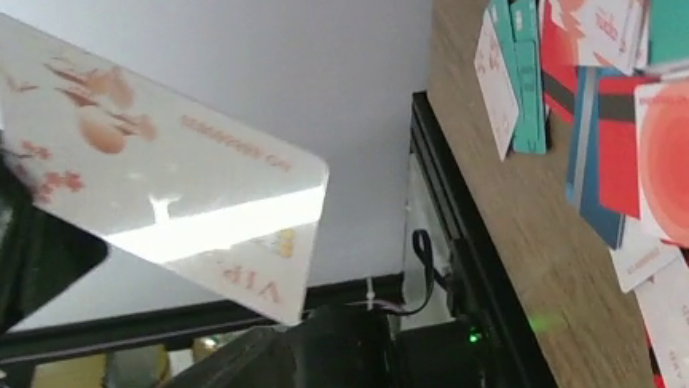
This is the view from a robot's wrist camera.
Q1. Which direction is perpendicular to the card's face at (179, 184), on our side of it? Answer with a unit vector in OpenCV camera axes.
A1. x=-0.46, y=0.39, z=-0.79

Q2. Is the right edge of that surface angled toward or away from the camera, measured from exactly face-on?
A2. Toward.

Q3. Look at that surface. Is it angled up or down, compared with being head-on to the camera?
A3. Down.

